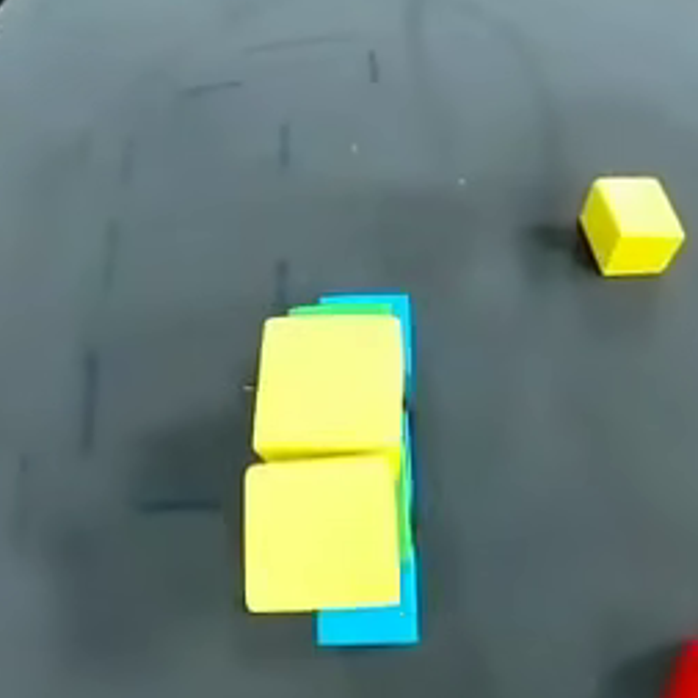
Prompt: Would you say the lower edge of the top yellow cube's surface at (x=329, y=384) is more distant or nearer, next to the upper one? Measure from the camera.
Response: nearer

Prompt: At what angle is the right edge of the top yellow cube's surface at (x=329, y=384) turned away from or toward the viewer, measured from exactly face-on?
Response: 7 degrees toward

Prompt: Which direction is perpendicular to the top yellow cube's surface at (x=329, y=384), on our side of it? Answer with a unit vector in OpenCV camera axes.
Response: x=-0.08, y=-0.41, z=-0.91

